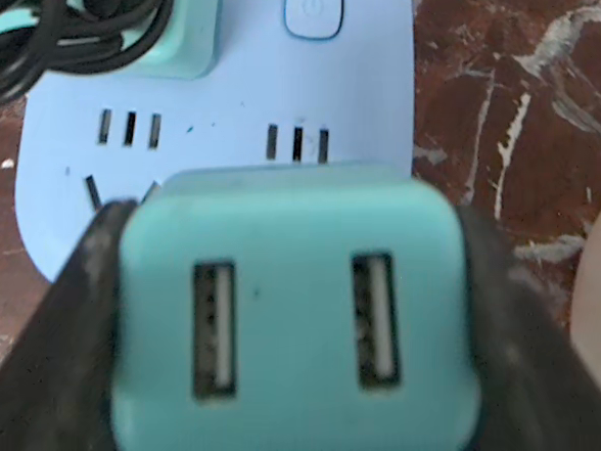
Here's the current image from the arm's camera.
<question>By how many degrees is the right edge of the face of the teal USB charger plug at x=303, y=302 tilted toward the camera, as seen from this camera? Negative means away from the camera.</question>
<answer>-3</answer>
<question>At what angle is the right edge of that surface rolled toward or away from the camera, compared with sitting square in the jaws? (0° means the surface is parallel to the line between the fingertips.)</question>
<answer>1° away</answer>
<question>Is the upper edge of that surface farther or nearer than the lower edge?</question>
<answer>nearer</answer>
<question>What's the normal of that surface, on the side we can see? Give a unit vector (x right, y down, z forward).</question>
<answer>(0.06, 0.10, -0.99)</answer>
